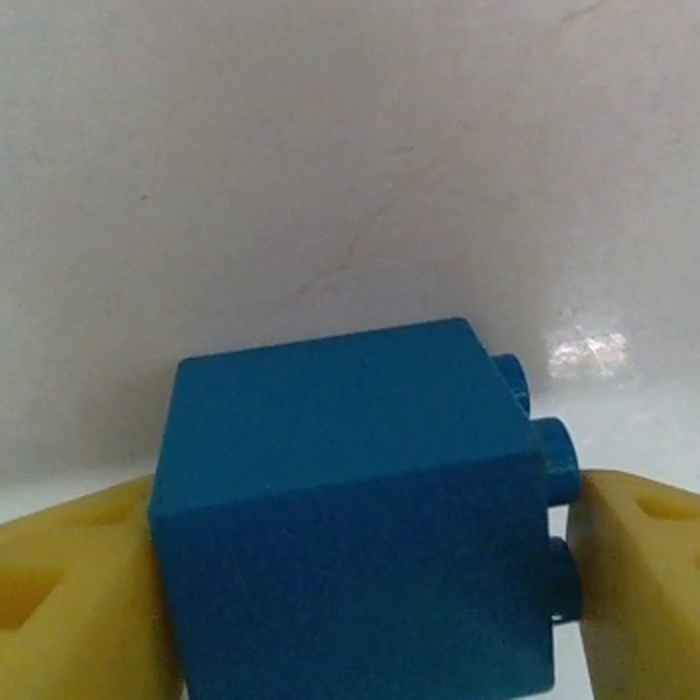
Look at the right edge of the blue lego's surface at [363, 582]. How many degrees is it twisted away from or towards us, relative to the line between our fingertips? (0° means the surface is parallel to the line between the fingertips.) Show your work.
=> Normal (right, down, forward): (0.12, 0.39, -0.91)
Line between the fingertips: (1.00, -0.01, -0.04)
Result: 9 degrees away from us
